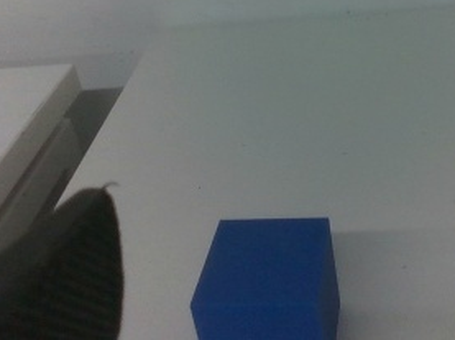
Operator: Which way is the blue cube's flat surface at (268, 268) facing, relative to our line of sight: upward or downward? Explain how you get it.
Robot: Normal (right, down, forward): x=-0.19, y=-0.78, z=-0.60
Result: Upward.
